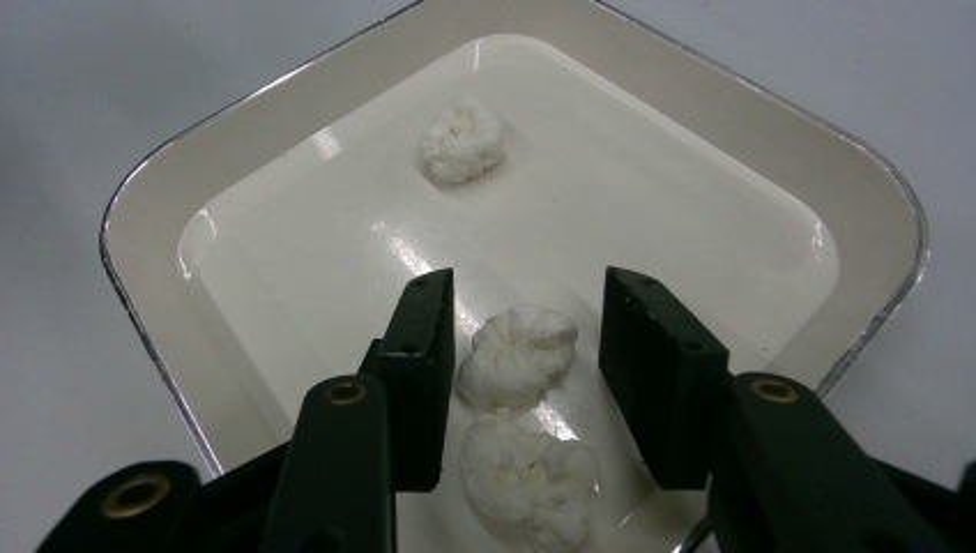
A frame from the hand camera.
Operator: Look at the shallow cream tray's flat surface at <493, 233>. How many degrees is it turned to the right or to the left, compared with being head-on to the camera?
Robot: Left by 5 deg
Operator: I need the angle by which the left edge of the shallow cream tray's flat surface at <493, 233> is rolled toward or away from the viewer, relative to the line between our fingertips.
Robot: Away by 5 deg
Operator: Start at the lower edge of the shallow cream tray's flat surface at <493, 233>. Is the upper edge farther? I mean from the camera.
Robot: Yes
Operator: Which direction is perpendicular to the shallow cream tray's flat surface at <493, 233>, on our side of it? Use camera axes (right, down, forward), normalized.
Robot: (-0.08, -0.51, -0.86)
